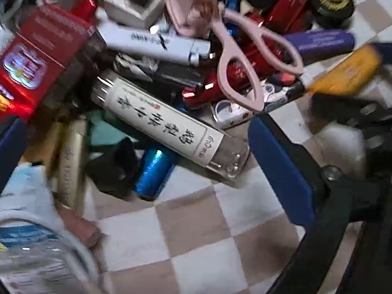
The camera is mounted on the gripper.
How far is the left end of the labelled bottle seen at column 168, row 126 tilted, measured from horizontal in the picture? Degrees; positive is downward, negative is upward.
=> -30
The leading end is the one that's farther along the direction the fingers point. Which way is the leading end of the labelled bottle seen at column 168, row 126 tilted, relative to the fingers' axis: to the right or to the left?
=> Left.
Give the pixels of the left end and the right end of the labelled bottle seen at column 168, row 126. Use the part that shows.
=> column 95, row 81 and column 243, row 167
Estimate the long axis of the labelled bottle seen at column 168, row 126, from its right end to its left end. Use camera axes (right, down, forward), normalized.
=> (-0.86, -0.50, -0.05)
